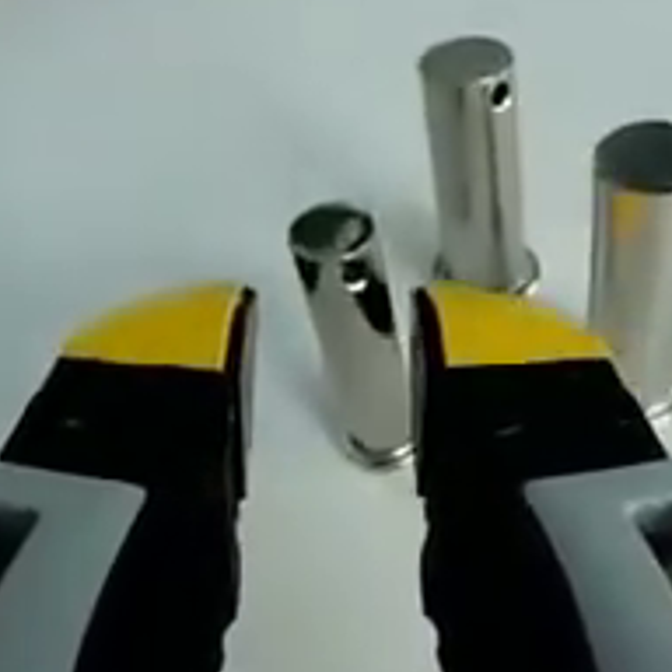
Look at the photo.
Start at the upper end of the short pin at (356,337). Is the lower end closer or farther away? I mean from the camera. farther away
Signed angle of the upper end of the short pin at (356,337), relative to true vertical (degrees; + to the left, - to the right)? -1
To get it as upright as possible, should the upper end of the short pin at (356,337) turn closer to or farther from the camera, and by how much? turn it 3 deg closer to the camera
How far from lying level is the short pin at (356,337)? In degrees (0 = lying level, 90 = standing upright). 87 deg
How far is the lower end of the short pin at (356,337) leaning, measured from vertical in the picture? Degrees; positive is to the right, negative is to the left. 11
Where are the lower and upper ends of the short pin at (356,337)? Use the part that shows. (383,470) and (329,202)
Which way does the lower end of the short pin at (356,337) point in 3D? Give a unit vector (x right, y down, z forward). x=0.15, y=0.68, z=0.72
